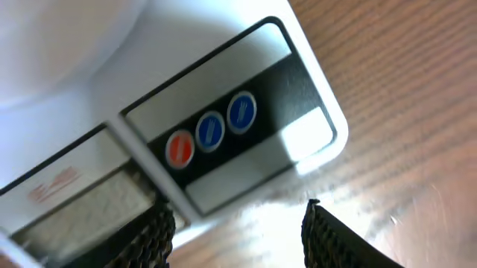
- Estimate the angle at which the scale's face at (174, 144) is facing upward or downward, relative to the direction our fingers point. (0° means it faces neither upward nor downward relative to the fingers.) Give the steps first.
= Normal (right, down, forward): (0.07, 0.27, -0.96)
Fingers: (0.01, -0.44, 0.90)
Result: 10 deg up
